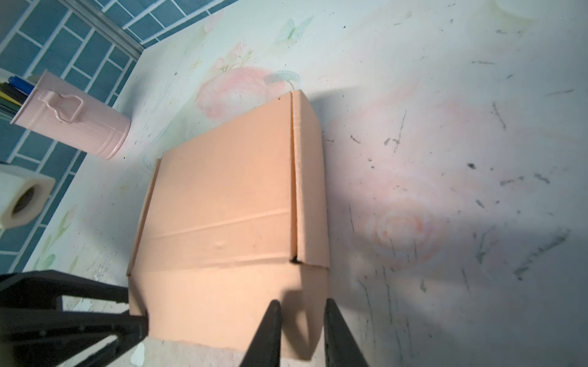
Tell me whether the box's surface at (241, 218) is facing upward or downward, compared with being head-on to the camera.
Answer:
upward
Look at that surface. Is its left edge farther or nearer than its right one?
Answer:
farther
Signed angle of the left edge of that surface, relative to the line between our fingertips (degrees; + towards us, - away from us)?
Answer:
-29
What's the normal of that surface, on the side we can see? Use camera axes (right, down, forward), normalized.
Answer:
(-0.49, -0.37, -0.79)
